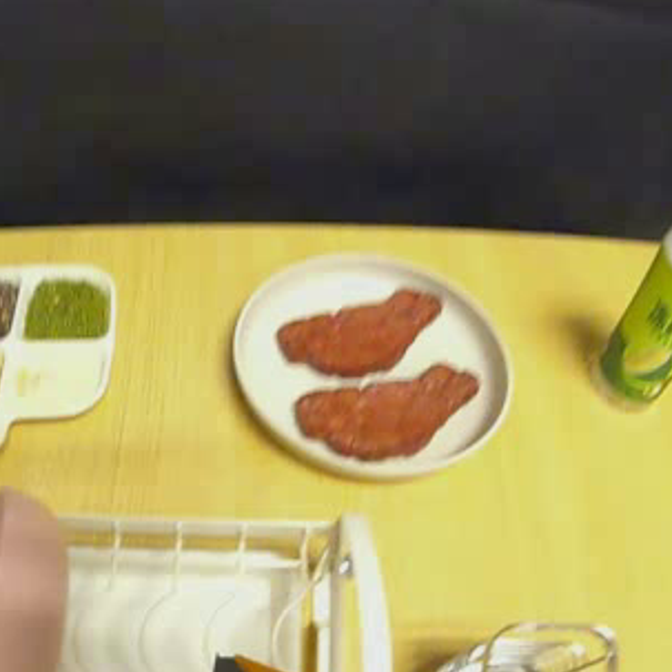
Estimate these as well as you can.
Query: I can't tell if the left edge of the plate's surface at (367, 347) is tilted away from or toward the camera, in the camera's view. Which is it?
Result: toward the camera
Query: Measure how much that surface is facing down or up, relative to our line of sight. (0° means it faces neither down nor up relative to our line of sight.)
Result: up by 41°
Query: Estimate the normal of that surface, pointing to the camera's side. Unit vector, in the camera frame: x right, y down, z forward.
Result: x=0.08, y=-0.66, z=-0.75
